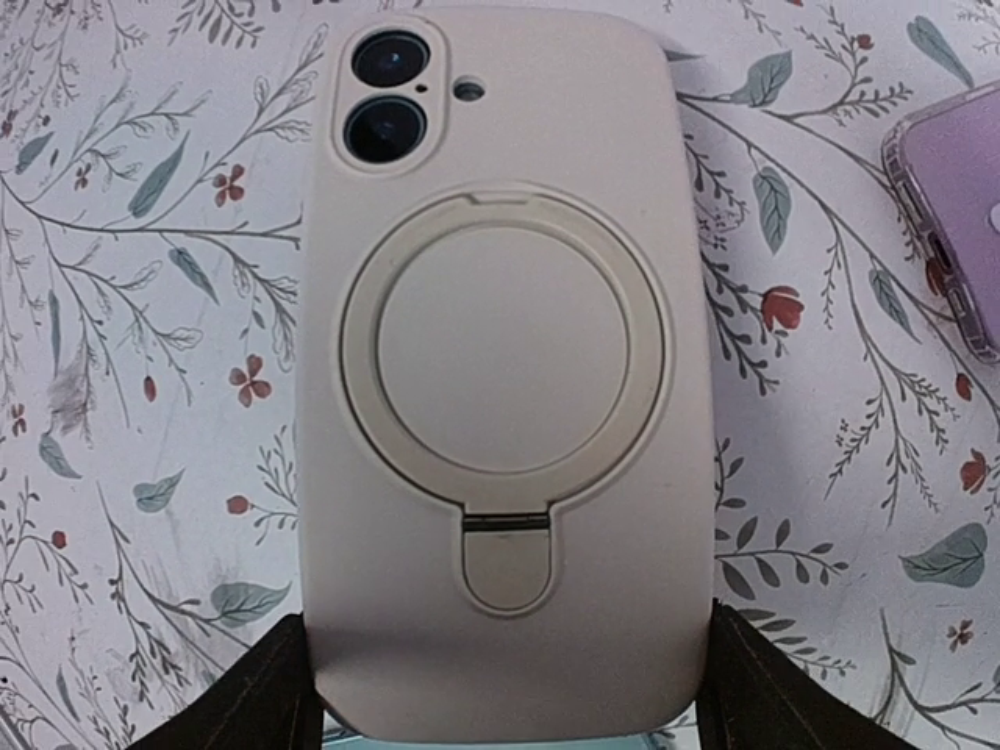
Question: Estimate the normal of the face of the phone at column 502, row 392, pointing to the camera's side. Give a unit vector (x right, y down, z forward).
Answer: (0.01, -0.12, -0.99)

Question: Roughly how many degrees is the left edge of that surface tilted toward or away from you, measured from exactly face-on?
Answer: 1° toward

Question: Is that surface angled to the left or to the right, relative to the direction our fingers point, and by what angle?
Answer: 2° right

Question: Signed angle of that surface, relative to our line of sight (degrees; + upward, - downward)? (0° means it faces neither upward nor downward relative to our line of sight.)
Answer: 5

